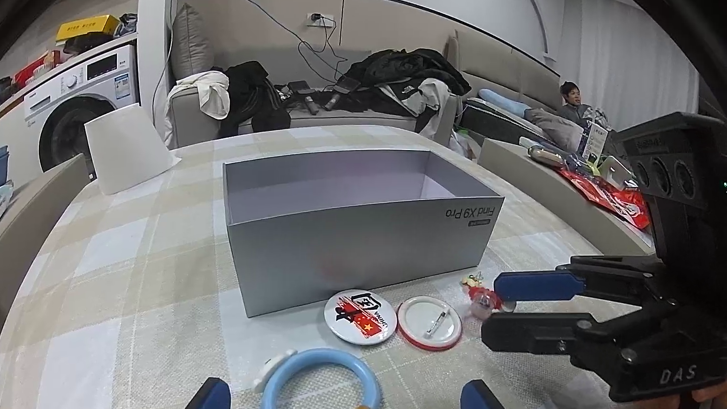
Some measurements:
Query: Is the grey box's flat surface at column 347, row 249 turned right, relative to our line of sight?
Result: Yes
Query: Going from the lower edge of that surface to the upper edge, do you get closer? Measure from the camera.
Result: Yes
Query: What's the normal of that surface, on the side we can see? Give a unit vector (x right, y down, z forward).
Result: (0.41, 0.45, -0.79)
